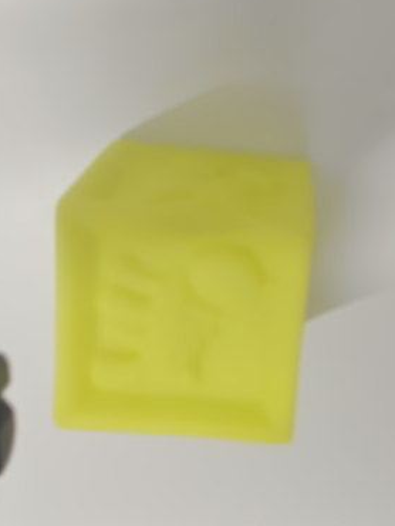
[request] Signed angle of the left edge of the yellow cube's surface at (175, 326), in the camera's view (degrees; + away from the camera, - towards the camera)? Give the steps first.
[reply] Normal (right, down, forward): [-0.19, 0.32, -0.93]
Result: 13
